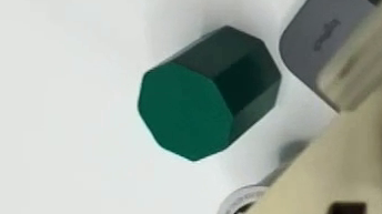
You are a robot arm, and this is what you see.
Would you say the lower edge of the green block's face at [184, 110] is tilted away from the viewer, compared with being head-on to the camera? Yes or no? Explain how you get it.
Normal (right, down, forward): [-0.50, 0.40, -0.76]
Result: Yes.
